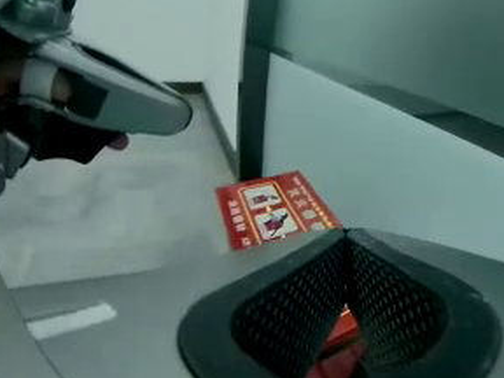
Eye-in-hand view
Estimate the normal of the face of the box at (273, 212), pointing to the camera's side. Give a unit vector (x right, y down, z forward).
(-0.07, -0.79, -0.61)
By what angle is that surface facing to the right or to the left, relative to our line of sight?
4° to the left
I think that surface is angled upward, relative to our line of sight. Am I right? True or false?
True
